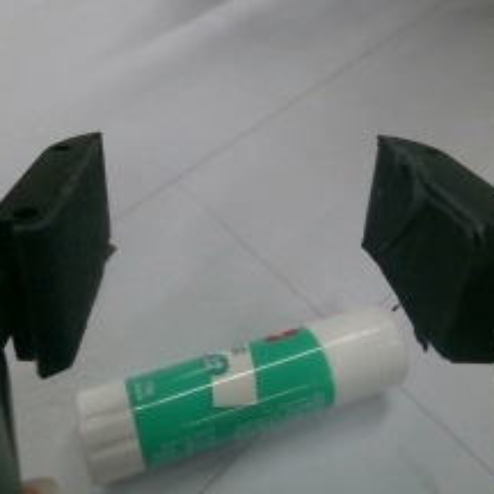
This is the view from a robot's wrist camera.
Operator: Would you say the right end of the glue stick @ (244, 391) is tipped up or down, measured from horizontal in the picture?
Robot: up
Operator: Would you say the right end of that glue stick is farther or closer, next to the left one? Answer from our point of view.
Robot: farther
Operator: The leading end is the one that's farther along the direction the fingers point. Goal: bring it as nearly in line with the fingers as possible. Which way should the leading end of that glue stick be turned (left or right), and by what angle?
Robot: turn it left by 73 deg
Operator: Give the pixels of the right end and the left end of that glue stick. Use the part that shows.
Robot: (401, 336) and (83, 447)
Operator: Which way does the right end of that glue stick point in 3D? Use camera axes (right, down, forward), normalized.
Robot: [0.92, -0.26, 0.29]
